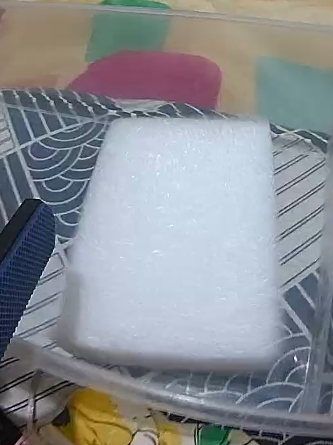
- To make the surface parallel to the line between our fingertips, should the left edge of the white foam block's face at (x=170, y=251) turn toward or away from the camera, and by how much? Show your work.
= Normal (right, down, forward): (-0.08, -0.43, -0.90)
Line between the fingertips: (1.00, 0.01, -0.06)
Result: Turn it toward the camera by 2°.
